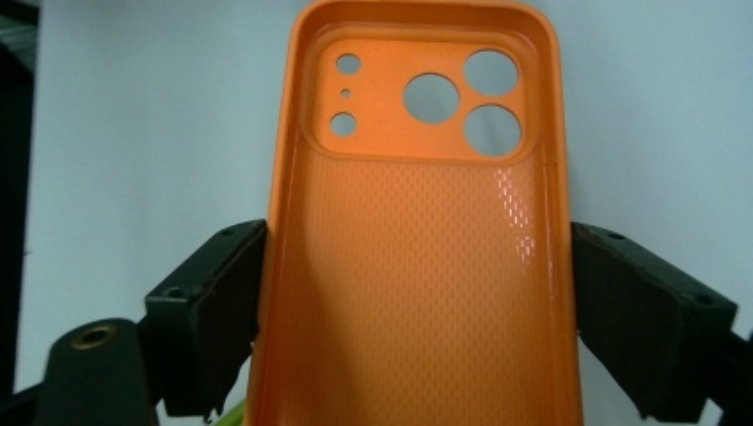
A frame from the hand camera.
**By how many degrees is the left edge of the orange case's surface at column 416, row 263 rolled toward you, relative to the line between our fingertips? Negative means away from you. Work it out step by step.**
Normal (right, down, forward): [-0.02, -0.26, -0.96]
Line between the fingertips: [1.00, 0.01, 0.01]
Result: -2

